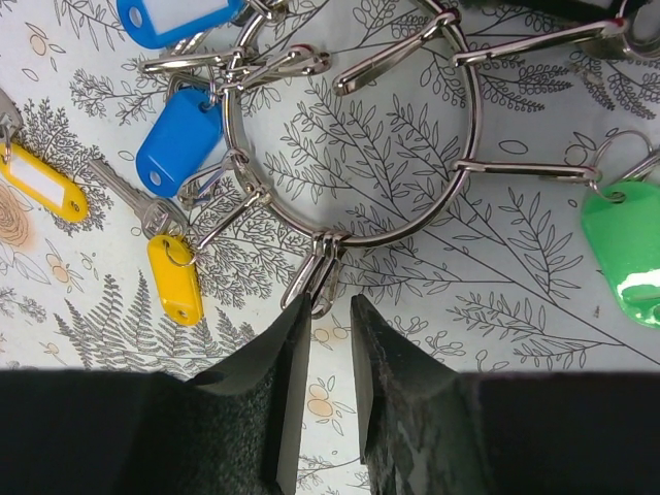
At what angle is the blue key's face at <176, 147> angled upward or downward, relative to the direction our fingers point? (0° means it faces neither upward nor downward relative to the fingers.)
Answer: upward by 22°
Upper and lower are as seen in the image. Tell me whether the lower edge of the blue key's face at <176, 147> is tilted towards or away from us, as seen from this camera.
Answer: away from us
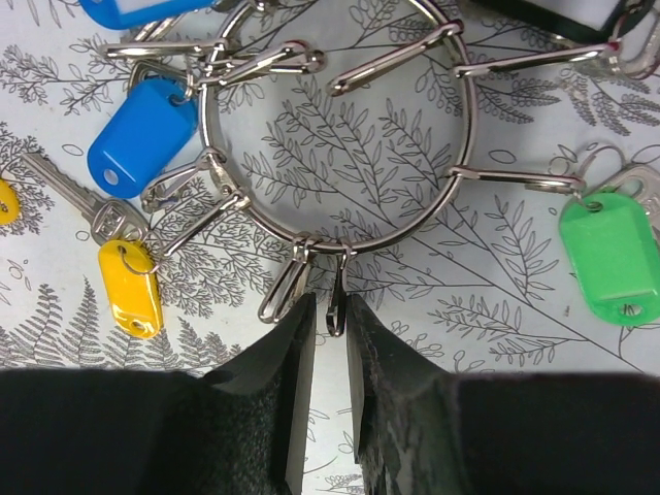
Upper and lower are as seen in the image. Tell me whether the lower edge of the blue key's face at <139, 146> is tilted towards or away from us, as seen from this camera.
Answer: away from us
